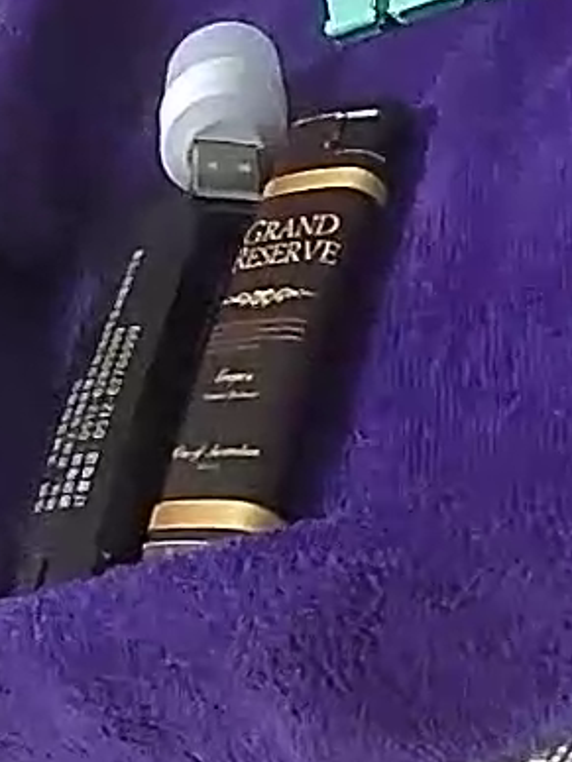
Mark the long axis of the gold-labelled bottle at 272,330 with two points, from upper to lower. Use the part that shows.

360,91 and 207,577

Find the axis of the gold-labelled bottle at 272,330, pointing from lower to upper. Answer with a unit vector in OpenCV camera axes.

[0.26, -0.83, 0.49]

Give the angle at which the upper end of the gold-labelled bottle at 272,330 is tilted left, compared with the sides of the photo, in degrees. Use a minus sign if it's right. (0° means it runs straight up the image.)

-18

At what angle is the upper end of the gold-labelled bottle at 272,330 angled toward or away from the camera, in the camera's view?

Away from the camera by 32 degrees.

